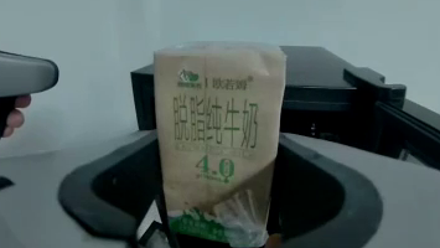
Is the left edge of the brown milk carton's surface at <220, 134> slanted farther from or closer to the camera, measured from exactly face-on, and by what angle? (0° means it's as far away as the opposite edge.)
8 degrees farther.

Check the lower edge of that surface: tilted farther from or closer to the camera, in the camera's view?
Farther.

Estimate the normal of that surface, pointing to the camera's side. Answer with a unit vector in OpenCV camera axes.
[-0.12, 0.41, -0.91]

